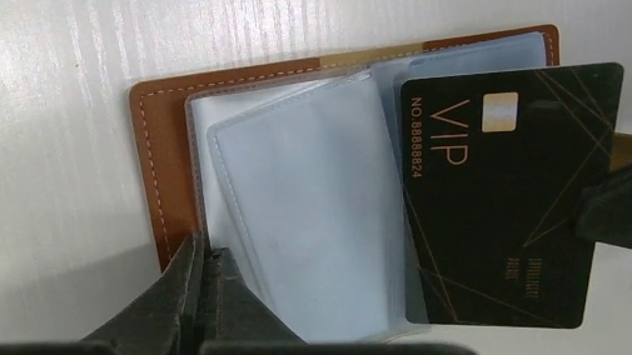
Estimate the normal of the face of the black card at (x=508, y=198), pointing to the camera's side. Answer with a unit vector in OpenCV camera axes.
(-0.19, 0.33, -0.92)
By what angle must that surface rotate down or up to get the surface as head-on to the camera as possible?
Turn it up by 22°
